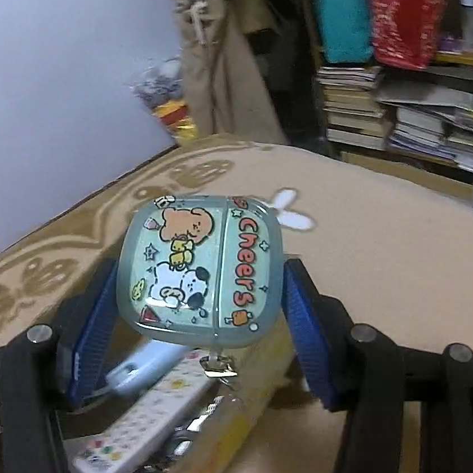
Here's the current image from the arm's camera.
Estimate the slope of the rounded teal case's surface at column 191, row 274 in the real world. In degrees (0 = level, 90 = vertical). 31 degrees.
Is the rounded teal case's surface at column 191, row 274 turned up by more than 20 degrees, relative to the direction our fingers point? Yep.
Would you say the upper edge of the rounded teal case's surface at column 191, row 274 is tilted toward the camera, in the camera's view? Nope.
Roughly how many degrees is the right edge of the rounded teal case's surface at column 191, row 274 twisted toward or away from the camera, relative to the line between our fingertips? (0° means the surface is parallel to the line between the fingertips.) 9 degrees toward.
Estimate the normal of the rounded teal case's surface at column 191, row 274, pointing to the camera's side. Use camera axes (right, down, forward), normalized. x=-0.06, y=-0.31, z=-0.95
